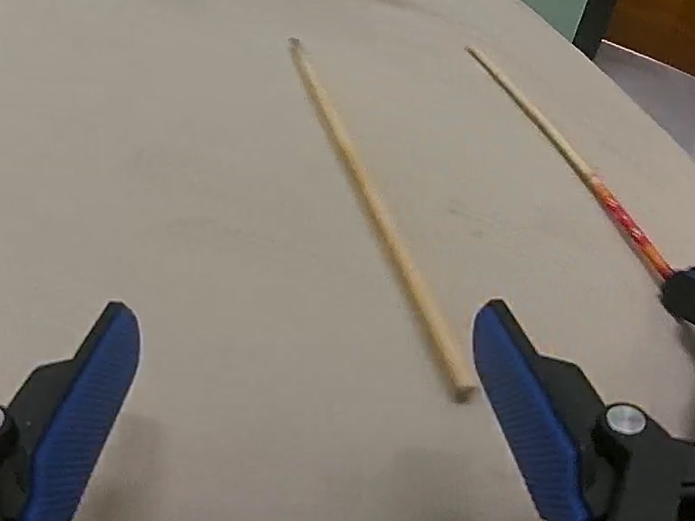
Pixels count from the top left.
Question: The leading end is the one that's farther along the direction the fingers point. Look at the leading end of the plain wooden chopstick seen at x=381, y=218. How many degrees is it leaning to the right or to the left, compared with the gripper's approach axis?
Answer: To the left by 16 degrees

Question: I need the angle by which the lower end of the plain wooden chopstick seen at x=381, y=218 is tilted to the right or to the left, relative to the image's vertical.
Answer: To the right by 27 degrees

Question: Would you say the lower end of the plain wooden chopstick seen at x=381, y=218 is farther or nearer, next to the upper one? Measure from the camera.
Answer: Nearer

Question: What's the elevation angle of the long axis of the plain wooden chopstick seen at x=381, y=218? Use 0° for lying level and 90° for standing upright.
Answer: 0 degrees

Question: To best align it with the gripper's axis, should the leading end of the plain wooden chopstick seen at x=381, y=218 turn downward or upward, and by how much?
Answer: Turn it downward by 25 degrees

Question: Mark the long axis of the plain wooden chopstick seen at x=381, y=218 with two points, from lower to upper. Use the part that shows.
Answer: x=470, y=398 and x=288, y=40

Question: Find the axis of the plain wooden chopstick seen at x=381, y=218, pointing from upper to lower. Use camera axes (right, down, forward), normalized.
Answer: (0.30, 0.73, -0.61)

